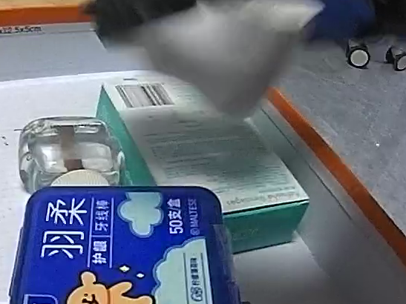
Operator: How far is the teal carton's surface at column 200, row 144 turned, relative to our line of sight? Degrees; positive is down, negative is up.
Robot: -51
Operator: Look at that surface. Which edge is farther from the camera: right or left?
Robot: The right edge.
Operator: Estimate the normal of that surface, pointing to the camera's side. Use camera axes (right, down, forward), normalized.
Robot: x=0.25, y=-0.74, z=-0.62
